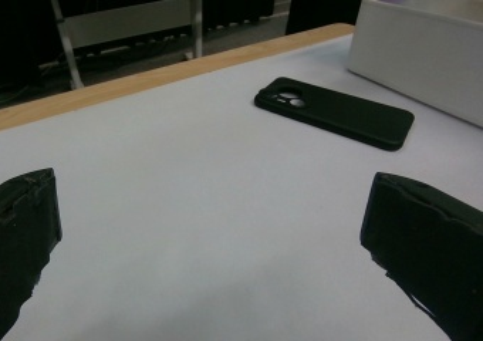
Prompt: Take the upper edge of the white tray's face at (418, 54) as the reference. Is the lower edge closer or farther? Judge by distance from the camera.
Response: Farther.

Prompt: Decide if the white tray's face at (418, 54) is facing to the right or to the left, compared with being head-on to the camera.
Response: Left.

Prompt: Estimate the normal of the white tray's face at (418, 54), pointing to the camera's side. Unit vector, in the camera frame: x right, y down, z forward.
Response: x=-0.80, y=0.38, z=-0.47

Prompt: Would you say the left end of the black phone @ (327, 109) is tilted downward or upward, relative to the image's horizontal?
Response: Up.

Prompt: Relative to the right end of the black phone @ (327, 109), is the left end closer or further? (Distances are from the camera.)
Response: Further.

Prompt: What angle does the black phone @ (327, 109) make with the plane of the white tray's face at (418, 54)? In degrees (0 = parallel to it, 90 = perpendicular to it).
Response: 21°.

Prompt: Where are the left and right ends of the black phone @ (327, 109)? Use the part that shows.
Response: (258, 86) and (408, 135)

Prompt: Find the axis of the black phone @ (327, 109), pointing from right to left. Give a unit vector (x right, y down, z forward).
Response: x=-0.84, y=-0.42, z=0.34

